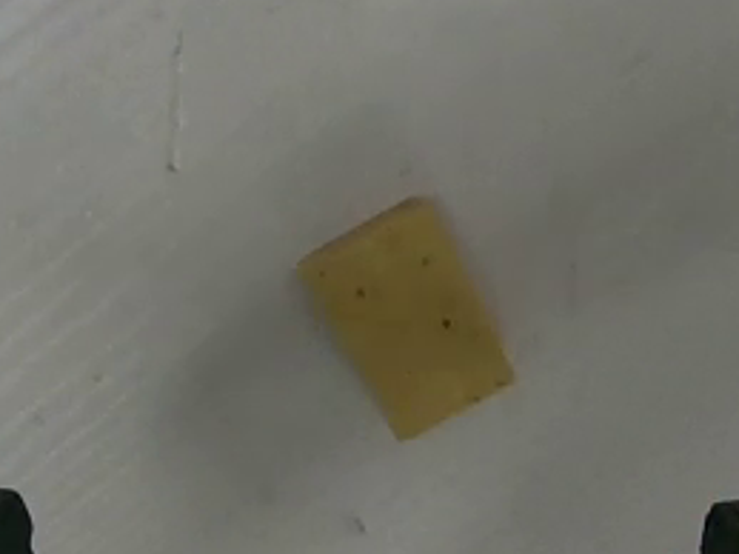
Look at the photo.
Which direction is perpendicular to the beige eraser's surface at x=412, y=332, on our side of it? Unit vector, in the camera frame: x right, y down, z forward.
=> x=0.09, y=0.24, z=-0.97
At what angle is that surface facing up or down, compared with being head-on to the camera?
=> Down by 17°
